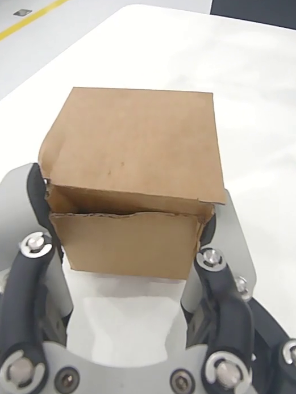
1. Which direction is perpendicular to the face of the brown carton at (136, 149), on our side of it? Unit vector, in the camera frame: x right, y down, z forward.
[0.03, -0.60, -0.80]
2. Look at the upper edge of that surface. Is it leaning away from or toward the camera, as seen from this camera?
away from the camera
